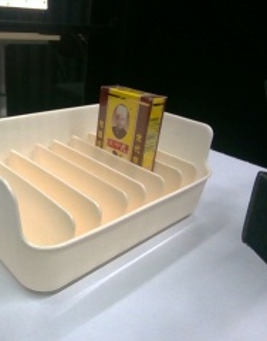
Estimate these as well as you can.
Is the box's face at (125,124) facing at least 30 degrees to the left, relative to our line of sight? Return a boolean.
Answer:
True
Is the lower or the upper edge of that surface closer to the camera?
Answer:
Upper.
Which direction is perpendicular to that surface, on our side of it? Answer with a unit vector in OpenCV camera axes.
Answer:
[-0.61, 0.24, -0.75]
